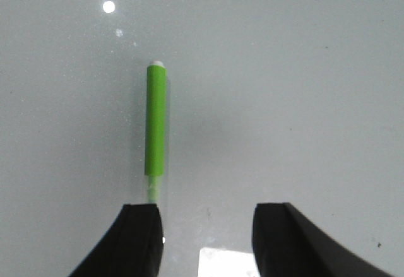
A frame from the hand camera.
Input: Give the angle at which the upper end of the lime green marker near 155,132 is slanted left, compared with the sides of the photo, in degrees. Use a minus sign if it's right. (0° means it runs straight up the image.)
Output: -2
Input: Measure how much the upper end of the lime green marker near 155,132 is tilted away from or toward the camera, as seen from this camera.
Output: Away from the camera by 1 degree.
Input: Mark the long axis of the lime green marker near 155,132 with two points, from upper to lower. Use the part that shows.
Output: 156,61 and 153,202
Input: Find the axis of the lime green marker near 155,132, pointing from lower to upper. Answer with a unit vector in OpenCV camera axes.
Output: x=0.03, y=-1.00, z=0.01
